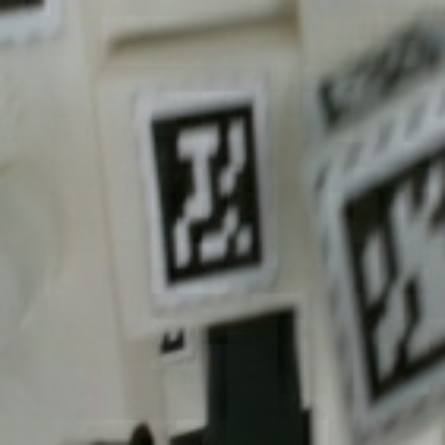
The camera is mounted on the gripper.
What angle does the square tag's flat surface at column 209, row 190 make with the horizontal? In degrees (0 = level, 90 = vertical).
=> 3°
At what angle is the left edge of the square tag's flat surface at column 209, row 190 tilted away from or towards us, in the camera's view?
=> 5° away
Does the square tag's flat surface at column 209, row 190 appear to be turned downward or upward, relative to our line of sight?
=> down
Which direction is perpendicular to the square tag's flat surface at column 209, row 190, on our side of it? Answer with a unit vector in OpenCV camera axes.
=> [-0.06, 0.32, -0.95]
